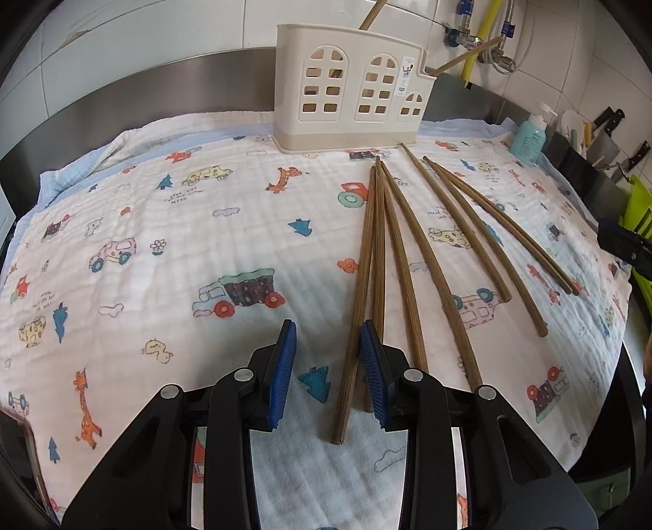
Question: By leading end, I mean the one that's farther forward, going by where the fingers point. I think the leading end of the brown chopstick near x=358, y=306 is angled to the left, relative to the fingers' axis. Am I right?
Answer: No

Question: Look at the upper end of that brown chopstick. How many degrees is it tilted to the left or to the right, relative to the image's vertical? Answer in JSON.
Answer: {"direction": "right", "degrees": 8}

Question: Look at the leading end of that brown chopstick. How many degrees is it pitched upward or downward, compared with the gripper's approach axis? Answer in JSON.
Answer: {"direction": "up", "degrees": 36}

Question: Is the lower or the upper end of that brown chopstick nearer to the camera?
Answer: The lower end

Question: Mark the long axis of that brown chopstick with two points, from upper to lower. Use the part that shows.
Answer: x=373, y=167 and x=335, y=444

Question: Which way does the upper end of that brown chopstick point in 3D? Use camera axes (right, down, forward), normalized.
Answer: (0.19, -0.77, 0.61)

